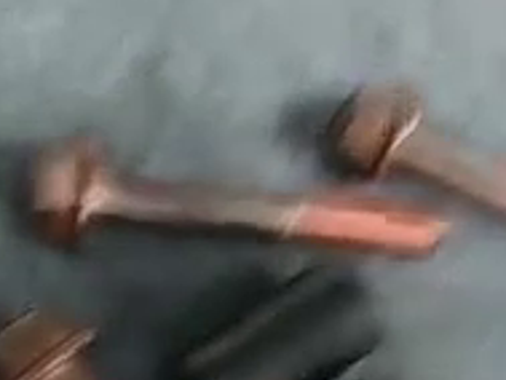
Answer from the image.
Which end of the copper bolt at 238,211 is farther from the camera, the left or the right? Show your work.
Ends: left 31,187; right 447,235
Axis, right to left (right, down, forward): [-0.94, -0.12, -0.32]
Result: Right
